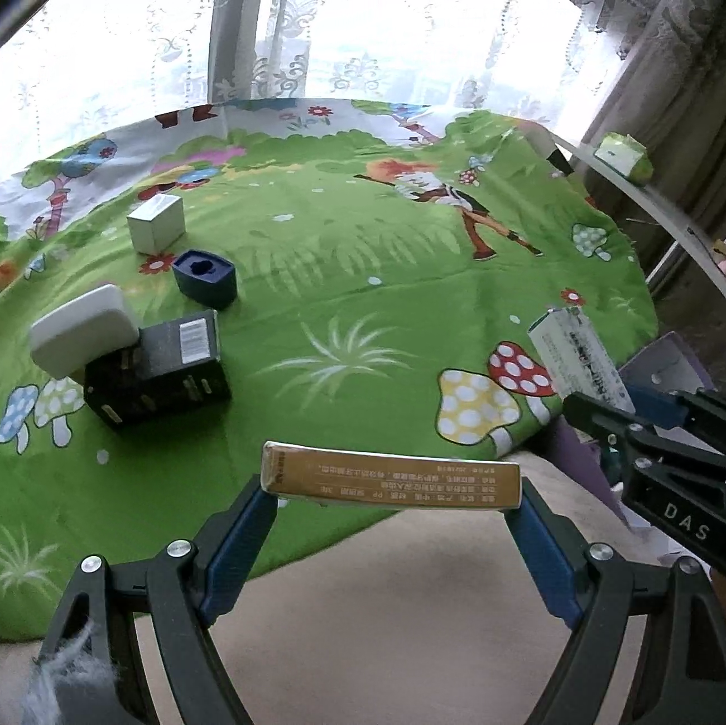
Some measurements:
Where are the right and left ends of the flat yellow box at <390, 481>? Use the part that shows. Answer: <522, 488> and <260, 464>
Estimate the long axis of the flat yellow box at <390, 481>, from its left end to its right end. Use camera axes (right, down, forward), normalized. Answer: [0.99, 0.13, 0.02]
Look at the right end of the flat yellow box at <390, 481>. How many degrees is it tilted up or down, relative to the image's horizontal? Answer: 5° down.
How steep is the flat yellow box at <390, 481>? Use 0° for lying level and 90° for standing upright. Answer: 2°.
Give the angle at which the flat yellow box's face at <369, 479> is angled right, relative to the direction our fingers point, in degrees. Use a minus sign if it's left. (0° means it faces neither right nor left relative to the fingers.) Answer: 9
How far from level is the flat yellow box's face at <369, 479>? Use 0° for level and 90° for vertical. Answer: 13°.
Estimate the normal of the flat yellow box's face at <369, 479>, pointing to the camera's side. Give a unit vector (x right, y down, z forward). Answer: [0.07, -0.41, -0.91]
